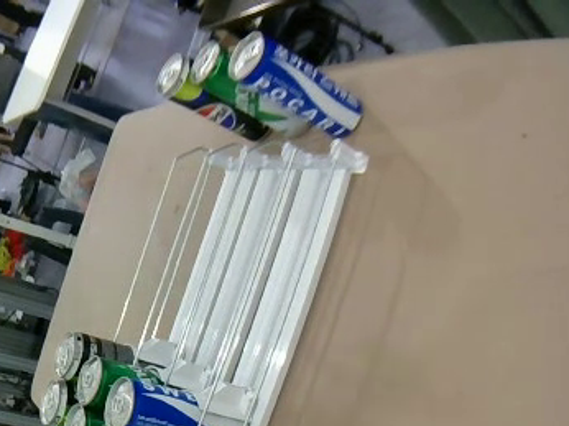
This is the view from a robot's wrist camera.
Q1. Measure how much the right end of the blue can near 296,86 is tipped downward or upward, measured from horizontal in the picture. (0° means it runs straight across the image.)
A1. 31 deg down

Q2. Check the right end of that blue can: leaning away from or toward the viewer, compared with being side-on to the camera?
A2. away

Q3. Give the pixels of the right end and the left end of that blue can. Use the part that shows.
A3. 357,124 and 234,50

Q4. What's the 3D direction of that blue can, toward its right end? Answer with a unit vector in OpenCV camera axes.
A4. x=0.75, y=0.36, z=0.56

